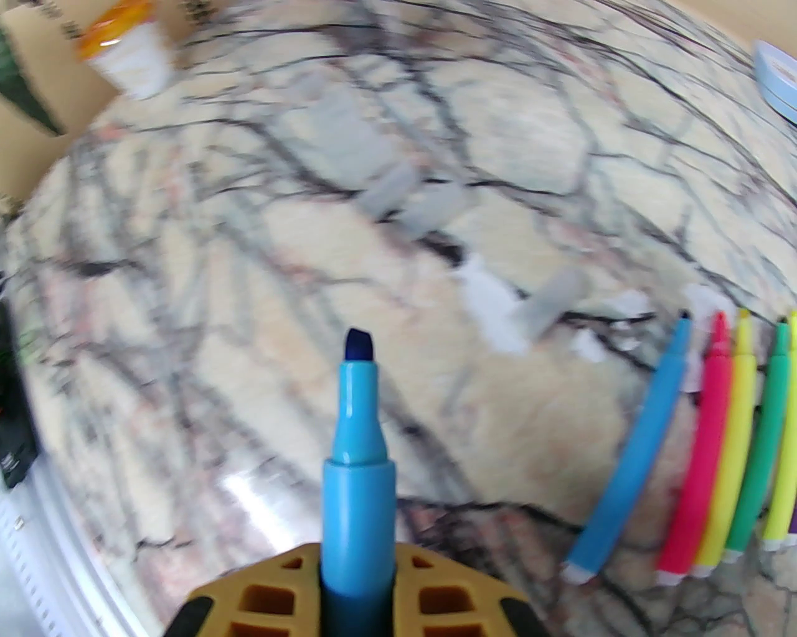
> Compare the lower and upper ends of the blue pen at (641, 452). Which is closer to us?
the lower end
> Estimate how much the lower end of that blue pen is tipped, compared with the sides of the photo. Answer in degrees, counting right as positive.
-23
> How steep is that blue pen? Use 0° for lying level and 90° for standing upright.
1 degree
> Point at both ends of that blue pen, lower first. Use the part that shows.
(571, 583) and (685, 311)
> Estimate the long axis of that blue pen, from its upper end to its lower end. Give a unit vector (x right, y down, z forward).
[-0.50, 0.83, -0.24]
